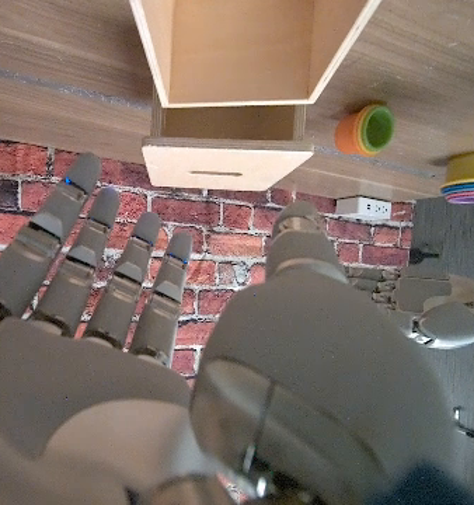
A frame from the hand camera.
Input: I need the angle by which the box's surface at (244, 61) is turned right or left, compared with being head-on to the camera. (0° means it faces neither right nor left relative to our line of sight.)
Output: 3° right
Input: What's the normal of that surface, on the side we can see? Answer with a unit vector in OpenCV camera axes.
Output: x=0.06, y=-0.04, z=-1.00
